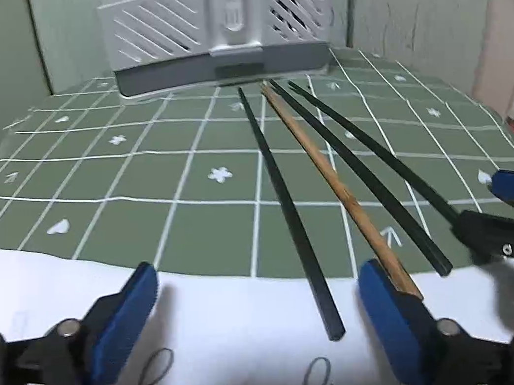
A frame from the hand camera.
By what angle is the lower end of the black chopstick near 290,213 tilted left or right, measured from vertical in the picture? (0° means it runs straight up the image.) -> right by 22 degrees
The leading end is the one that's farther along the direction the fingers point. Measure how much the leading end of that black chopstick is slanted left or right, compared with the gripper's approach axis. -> left by 12 degrees
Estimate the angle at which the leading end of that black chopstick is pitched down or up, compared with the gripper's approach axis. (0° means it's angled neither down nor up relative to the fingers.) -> up by 26 degrees
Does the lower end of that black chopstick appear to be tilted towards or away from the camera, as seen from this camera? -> towards the camera
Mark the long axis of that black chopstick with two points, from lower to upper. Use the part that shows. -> 339,339 and 238,87
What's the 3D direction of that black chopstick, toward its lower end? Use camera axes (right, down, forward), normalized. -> [0.20, 0.65, -0.73]
